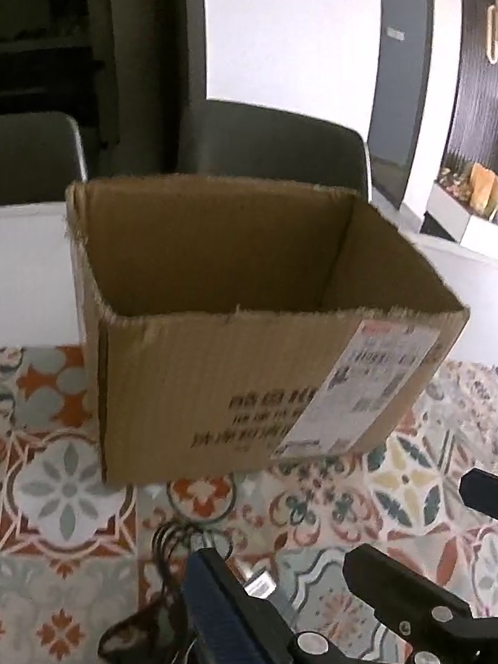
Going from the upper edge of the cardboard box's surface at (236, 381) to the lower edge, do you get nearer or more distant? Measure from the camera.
more distant

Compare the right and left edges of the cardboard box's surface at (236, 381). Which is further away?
the right edge

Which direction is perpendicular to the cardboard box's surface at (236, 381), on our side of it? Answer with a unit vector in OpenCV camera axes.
x=0.34, y=0.69, z=-0.65

